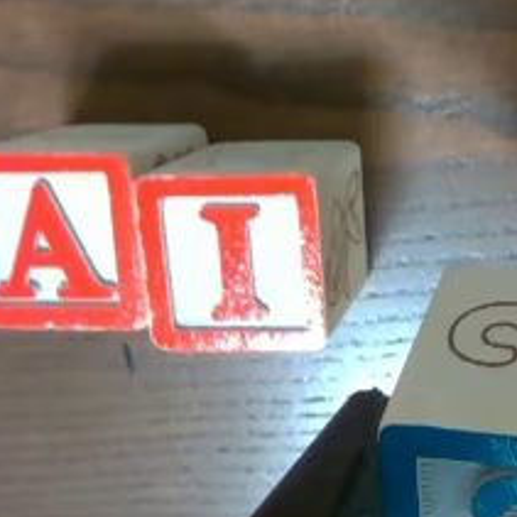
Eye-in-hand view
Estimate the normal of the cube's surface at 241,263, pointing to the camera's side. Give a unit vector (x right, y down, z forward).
[-0.33, 0.30, -0.89]
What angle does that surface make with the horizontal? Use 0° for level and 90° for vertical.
0 deg
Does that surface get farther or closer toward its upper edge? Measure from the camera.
closer
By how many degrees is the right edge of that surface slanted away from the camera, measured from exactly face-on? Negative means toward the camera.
-22
